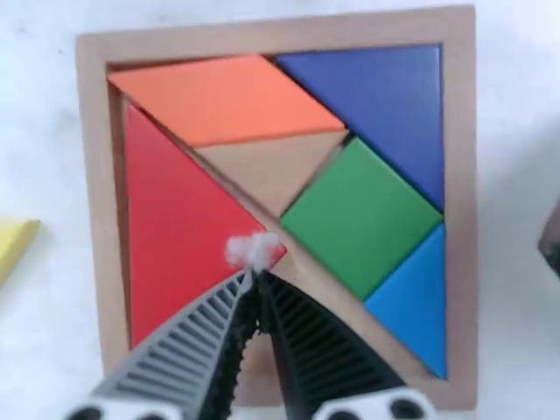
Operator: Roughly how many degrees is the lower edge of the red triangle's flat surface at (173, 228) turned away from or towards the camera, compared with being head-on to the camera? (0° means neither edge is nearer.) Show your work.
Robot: Normal (right, down, forward): [-0.17, 0.09, -0.98]
Result: away by 9°
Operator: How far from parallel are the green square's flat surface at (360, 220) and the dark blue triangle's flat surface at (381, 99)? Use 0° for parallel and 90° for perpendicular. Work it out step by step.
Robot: Normal (right, down, forward): [-0.11, 0.09, -0.99]
Other normal: [-0.10, 0.07, -0.99]
Result: 1°
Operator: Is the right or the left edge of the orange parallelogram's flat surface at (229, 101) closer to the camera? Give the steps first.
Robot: Normal (right, down, forward): [-0.13, 0.11, -0.98]
Result: right
